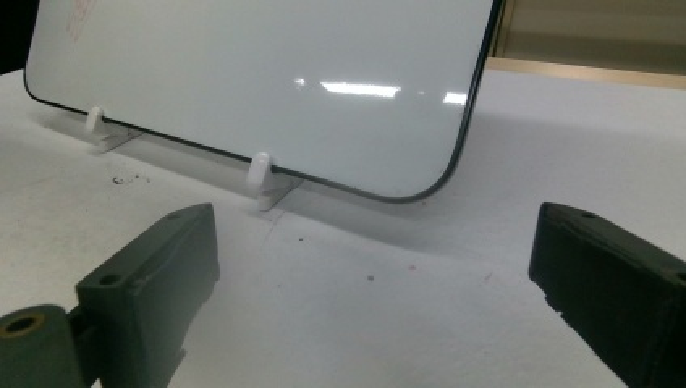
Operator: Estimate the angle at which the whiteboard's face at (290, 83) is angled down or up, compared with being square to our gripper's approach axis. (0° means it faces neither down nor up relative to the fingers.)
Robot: 21 deg up
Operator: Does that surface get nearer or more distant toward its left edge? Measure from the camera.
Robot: More distant
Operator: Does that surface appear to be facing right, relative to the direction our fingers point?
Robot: No
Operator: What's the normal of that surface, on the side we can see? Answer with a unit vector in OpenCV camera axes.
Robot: x=-0.39, y=-0.05, z=-0.92
